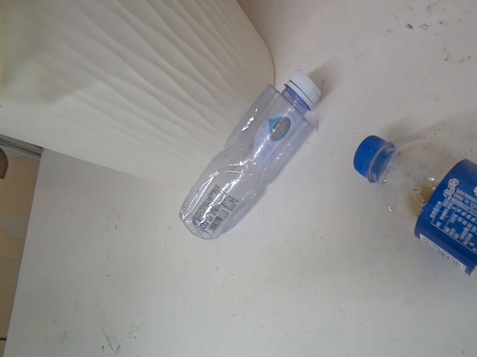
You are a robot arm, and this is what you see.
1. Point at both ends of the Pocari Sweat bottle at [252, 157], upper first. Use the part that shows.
[311, 80] and [193, 233]
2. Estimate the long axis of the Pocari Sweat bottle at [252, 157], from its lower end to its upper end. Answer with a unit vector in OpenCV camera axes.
x=0.62, y=-0.76, z=-0.20
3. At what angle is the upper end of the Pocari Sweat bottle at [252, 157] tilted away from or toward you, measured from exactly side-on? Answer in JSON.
{"direction": "toward", "degrees": 8}
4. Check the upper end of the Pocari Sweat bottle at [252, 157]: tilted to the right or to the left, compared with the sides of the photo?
Right.
